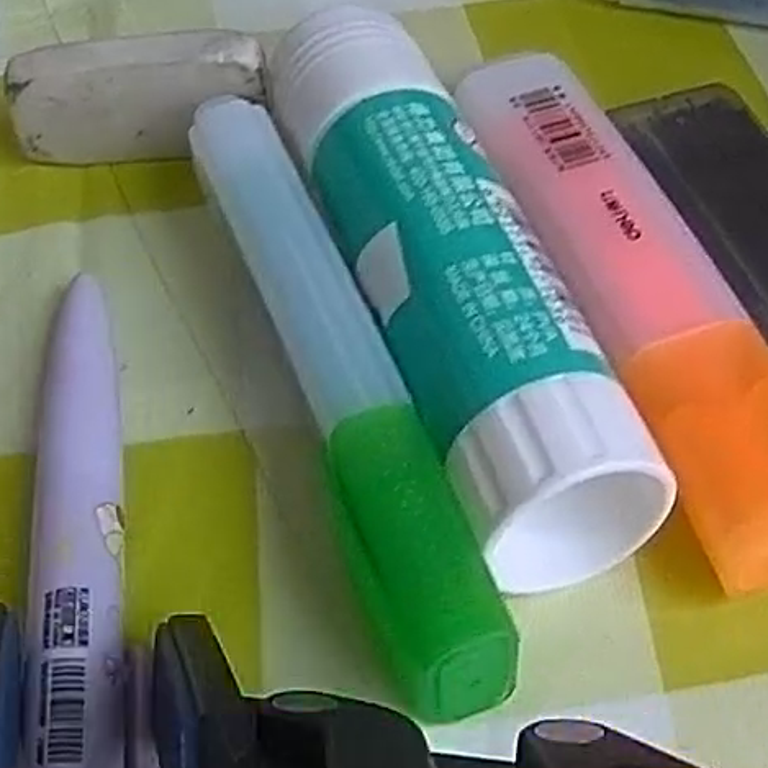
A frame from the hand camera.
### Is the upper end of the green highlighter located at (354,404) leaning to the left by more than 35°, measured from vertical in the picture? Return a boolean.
false

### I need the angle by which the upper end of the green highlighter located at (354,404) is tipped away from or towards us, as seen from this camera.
away by 40°

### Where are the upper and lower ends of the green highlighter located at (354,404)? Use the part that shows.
(219,98) and (476,713)

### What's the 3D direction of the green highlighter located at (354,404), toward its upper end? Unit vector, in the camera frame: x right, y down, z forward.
[-0.33, -0.73, 0.60]

